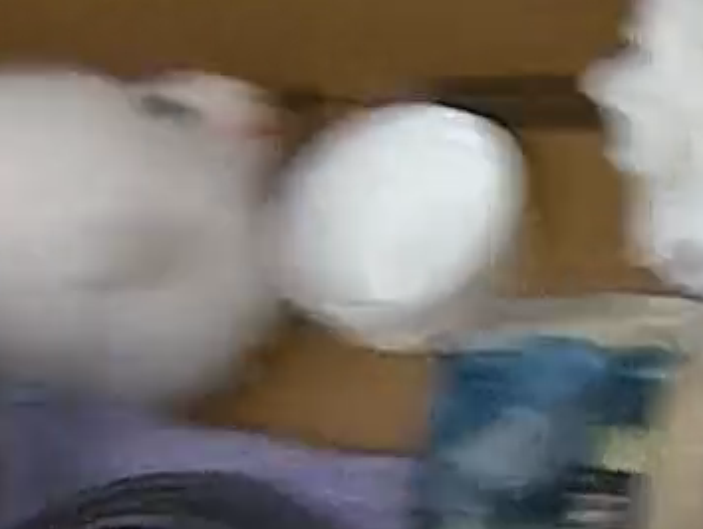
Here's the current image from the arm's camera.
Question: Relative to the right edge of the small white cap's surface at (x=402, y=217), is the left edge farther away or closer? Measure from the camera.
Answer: farther away

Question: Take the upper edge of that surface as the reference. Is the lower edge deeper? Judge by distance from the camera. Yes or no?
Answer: no

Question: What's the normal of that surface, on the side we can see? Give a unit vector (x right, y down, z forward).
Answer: [-0.42, -0.45, -0.79]

